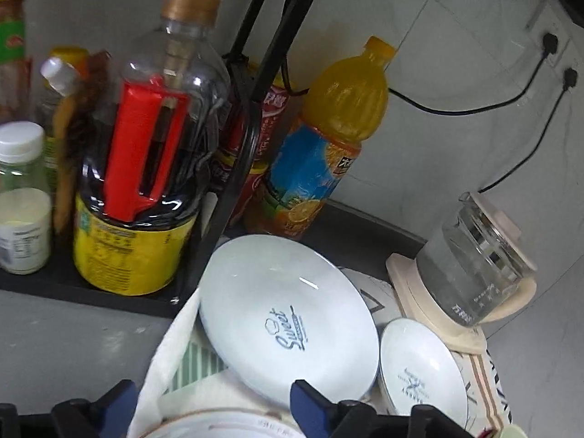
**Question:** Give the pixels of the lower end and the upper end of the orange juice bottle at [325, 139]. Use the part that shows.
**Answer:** [265, 239] and [383, 40]

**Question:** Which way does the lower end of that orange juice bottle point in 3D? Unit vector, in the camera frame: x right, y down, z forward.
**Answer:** (-0.49, 0.77, 0.41)

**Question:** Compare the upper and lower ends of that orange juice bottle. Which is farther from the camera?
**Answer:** lower

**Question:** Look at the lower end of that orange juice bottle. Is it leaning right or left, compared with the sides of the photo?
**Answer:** left

